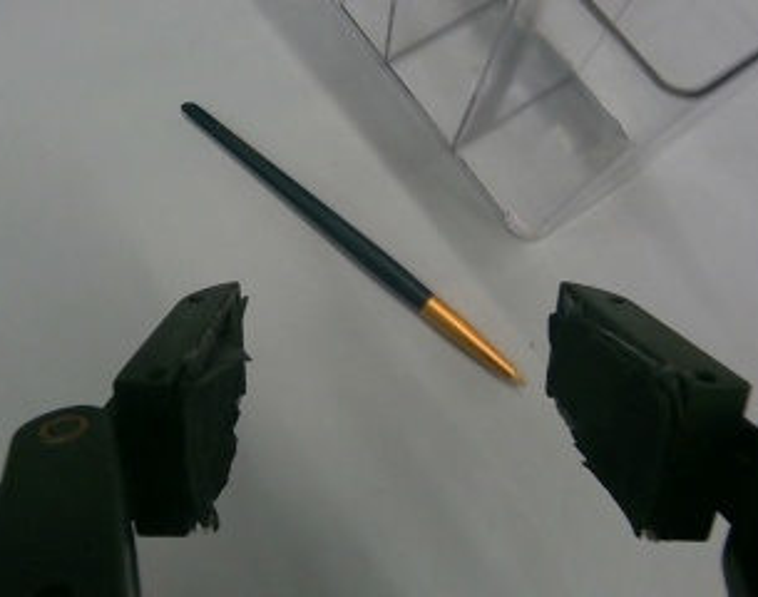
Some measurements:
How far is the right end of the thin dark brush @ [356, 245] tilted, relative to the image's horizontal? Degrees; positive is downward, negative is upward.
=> 40
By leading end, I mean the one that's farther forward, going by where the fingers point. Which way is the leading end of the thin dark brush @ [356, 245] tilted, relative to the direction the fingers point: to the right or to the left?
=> left
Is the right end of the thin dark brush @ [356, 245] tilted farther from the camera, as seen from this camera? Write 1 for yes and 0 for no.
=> 0
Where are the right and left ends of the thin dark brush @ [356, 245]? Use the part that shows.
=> [522, 382] and [184, 103]
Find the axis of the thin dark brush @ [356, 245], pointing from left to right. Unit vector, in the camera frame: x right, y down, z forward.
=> [0.76, 0.64, -0.10]
